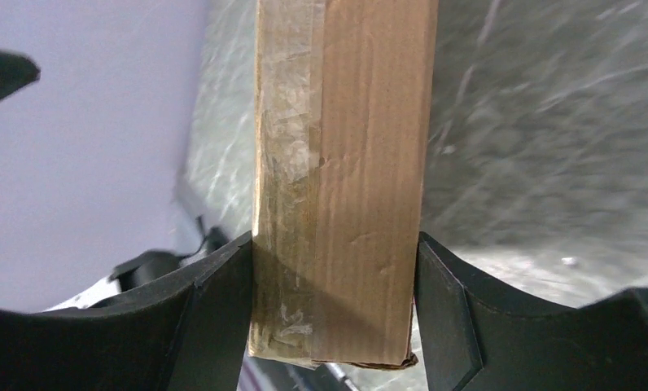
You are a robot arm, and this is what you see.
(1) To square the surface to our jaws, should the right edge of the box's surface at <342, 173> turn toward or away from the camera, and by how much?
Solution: turn it away from the camera by 3 degrees
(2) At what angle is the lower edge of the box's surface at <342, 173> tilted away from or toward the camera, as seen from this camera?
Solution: away by 1 degree
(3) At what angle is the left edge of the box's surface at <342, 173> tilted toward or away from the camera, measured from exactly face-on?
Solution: away by 4 degrees
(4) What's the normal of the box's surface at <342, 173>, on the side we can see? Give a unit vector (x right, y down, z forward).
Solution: x=-0.13, y=0.07, z=-0.99
